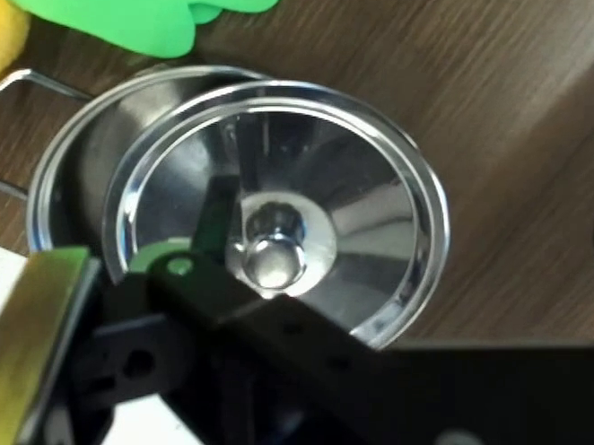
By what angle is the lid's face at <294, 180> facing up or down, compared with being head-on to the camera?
31 deg down
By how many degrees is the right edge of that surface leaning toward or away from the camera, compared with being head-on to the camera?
2 deg toward the camera
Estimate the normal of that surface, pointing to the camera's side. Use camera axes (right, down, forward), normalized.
x=-0.03, y=0.57, z=-0.82
